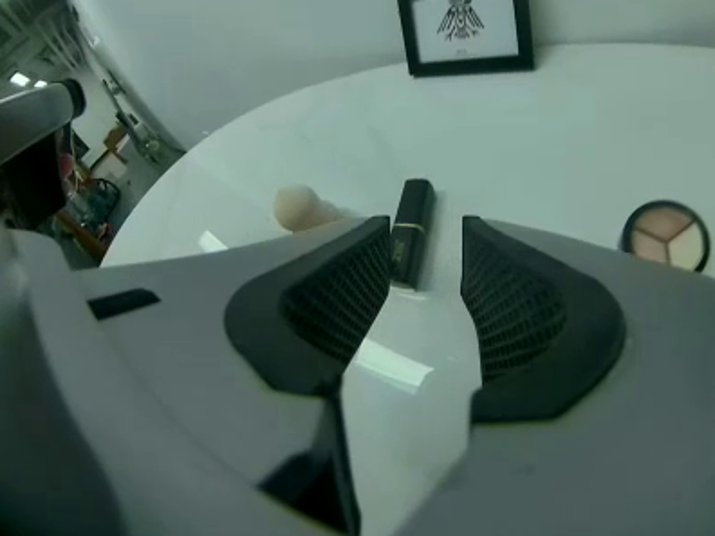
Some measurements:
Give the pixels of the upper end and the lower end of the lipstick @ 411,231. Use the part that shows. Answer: 420,179 and 401,286
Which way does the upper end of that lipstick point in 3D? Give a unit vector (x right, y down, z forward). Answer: x=0.26, y=-0.94, z=0.21
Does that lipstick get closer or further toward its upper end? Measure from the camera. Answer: Further
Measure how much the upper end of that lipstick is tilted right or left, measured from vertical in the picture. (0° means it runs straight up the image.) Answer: 10 deg right
